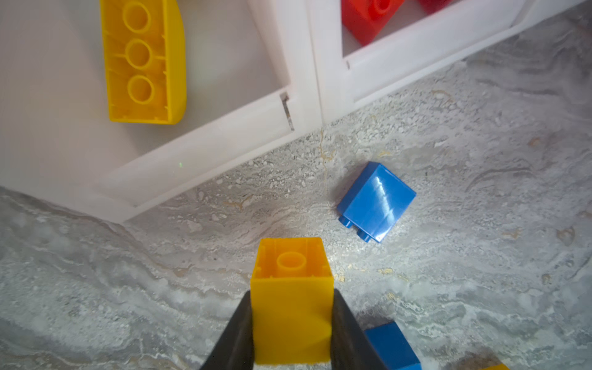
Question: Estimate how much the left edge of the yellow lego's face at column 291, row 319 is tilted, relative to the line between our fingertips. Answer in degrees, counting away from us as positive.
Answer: 0

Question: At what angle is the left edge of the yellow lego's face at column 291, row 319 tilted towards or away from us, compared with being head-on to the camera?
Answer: towards by 1 deg

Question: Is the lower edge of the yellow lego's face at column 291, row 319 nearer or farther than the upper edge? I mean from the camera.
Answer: farther

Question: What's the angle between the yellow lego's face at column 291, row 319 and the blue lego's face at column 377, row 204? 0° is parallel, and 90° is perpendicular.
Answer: 2 deg

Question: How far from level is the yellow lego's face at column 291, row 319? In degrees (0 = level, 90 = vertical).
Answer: 2 deg

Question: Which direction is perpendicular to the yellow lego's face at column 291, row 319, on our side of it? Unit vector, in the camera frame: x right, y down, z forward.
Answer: [0.03, 0.15, -0.99]

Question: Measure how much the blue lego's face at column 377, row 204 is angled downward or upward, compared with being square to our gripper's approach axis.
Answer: up by 18 deg

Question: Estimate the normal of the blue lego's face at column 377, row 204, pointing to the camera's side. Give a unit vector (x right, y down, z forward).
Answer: [0.04, 0.17, -0.98]

